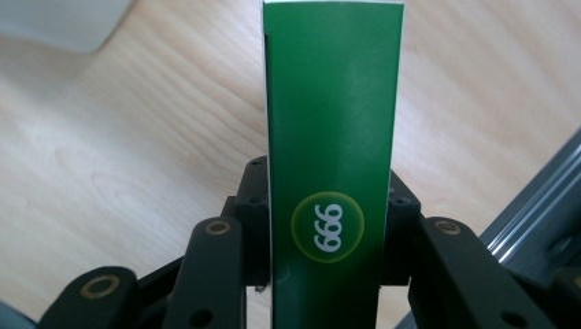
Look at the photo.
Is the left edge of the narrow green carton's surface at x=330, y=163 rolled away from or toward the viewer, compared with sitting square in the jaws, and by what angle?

1° toward

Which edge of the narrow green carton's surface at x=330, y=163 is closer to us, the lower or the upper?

Upper

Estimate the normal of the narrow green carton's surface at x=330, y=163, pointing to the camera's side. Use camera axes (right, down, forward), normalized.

(0.02, 0.25, -0.97)

